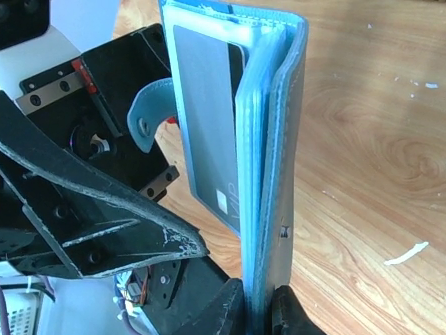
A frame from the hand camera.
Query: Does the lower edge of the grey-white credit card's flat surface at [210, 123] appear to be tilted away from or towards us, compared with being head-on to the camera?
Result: Away from us
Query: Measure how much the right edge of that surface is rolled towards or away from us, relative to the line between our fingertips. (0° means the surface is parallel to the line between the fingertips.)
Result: Towards us by 48 degrees
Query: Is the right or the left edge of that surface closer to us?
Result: The right edge
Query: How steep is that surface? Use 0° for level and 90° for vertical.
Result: 27 degrees
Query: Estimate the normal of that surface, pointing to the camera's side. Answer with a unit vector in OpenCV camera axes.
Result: x=-0.81, y=0.34, z=-0.49
